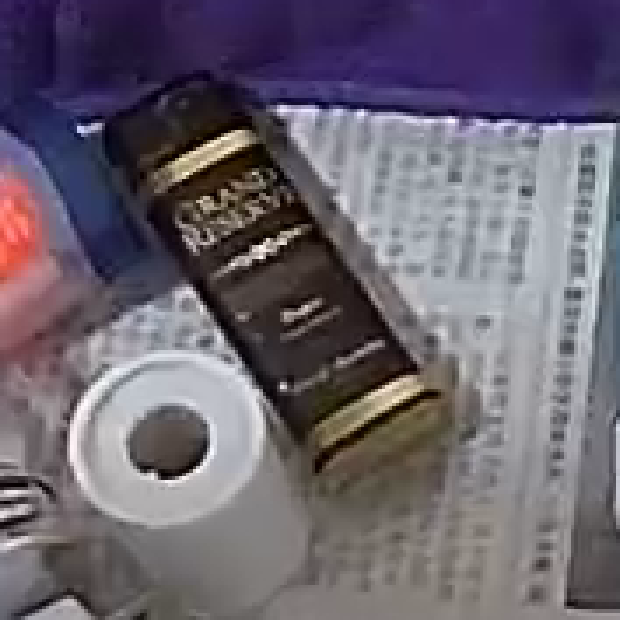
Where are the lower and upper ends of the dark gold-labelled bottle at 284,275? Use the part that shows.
407,466 and 165,82
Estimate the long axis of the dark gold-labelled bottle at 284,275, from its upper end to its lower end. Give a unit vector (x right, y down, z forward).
(0.46, 0.72, -0.52)
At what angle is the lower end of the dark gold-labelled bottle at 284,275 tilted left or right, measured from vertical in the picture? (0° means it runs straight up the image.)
Right by 32°.
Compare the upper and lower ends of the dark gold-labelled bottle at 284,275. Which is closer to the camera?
The lower end.
